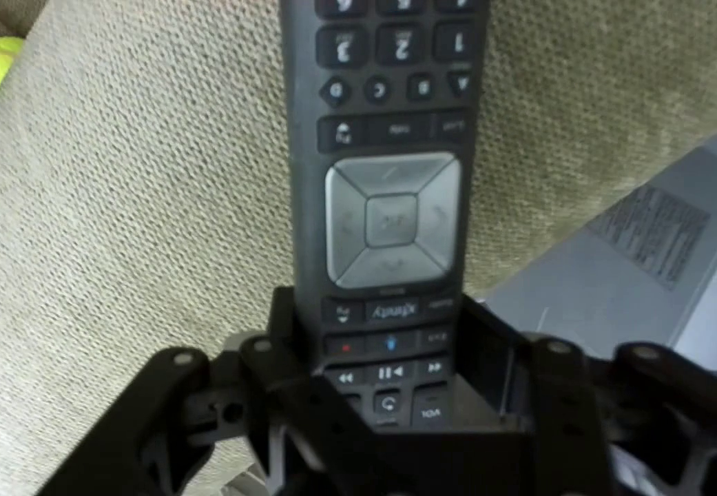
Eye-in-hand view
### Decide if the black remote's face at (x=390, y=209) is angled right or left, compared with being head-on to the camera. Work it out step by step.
Normal (right, down, forward): [0.26, 0.32, -0.91]
Result: Right

